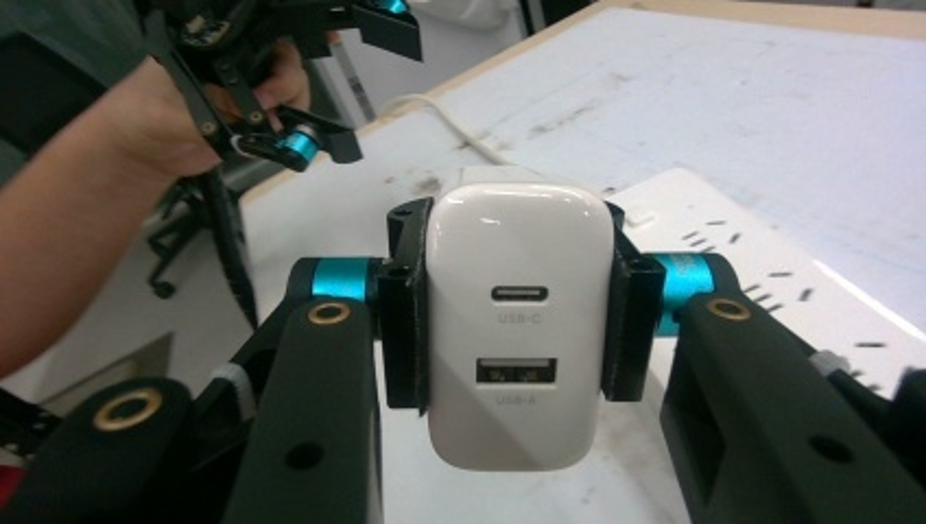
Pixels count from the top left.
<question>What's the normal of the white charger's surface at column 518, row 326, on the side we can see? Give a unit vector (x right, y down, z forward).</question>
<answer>x=-0.04, y=0.21, z=-0.98</answer>
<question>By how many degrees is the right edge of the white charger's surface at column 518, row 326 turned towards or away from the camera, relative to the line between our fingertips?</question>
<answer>3 deg towards</answer>
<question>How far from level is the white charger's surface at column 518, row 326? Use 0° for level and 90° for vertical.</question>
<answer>62 deg</answer>
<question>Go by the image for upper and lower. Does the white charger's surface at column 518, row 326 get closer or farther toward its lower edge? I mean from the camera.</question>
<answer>farther</answer>
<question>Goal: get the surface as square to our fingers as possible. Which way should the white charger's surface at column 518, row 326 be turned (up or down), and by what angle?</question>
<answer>turn it 5 deg down</answer>
